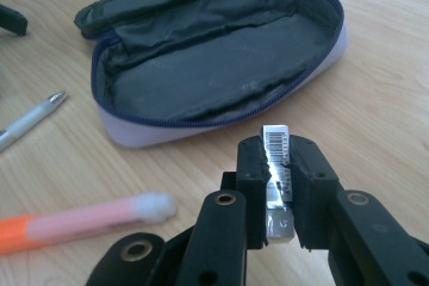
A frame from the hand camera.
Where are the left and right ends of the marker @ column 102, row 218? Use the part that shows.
column 0, row 240 and column 175, row 202
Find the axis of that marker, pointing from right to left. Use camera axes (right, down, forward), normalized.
x=-0.97, y=0.21, z=0.09
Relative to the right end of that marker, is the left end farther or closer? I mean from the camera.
farther
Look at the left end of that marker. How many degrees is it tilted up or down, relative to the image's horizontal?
down by 12 degrees
